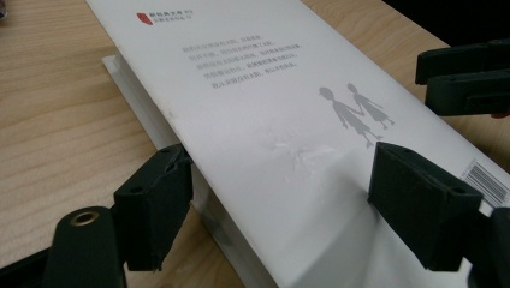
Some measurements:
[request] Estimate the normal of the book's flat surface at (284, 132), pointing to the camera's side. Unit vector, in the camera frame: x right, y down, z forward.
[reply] (0.28, -0.54, -0.80)
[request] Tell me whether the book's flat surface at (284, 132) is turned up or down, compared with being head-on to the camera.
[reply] Up.
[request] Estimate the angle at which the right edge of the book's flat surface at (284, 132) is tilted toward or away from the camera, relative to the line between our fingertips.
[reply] 17° away.
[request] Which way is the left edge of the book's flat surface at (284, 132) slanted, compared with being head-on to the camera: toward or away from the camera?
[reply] Toward.
